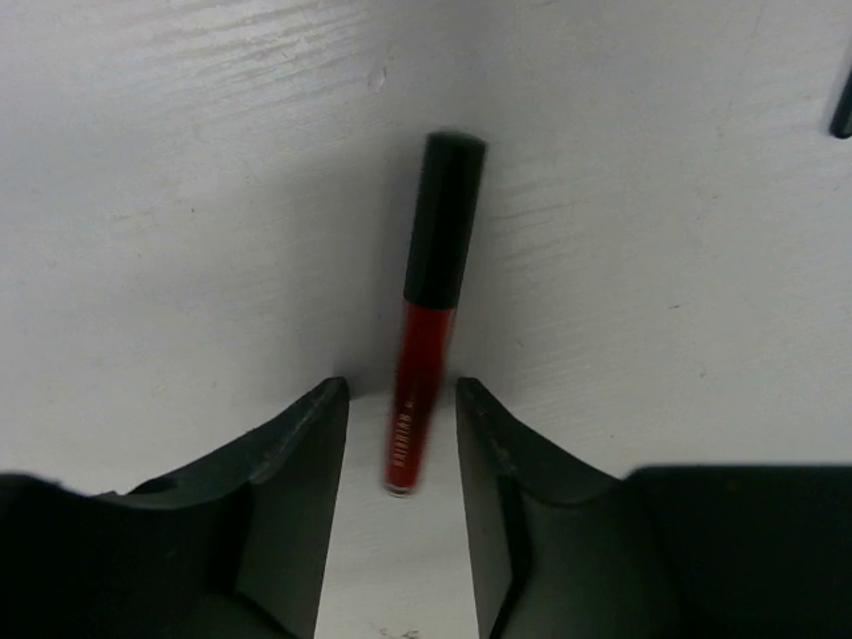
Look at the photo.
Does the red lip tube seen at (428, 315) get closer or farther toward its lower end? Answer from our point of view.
Farther.
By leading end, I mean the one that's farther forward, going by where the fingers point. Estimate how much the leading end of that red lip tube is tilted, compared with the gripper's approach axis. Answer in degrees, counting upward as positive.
64
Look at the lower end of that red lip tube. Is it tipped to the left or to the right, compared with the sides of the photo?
To the left.
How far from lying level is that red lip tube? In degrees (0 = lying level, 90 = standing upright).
6 degrees.
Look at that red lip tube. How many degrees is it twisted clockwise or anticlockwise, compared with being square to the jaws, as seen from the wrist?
8 degrees clockwise.
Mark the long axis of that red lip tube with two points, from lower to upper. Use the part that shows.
(401, 495) and (456, 133)
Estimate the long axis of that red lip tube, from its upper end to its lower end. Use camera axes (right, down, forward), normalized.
(-0.14, 0.91, 0.39)
